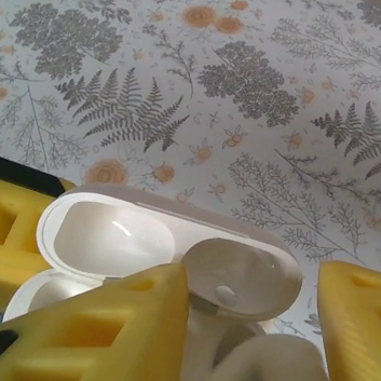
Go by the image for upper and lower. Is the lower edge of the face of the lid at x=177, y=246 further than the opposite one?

Yes

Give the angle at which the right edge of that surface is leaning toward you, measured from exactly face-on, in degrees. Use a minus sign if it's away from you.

4

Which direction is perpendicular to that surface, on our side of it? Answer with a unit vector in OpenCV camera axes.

x=-0.03, y=0.43, z=-0.90

